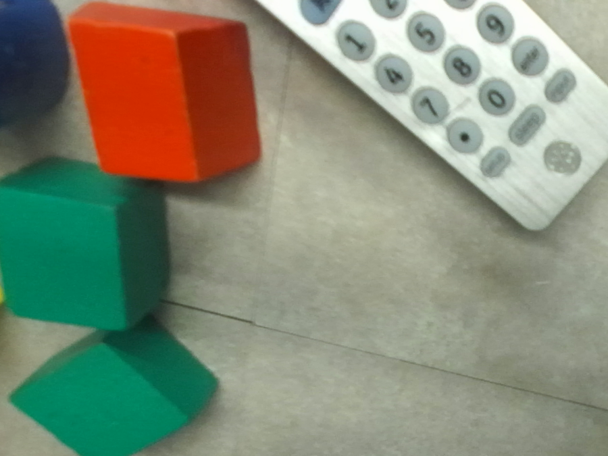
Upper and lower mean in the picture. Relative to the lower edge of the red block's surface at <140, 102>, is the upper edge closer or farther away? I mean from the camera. Closer.
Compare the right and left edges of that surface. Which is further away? The left edge.
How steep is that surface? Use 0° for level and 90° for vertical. 1 deg.
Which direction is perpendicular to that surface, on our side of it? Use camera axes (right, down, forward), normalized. (-0.25, 0.37, -0.90)
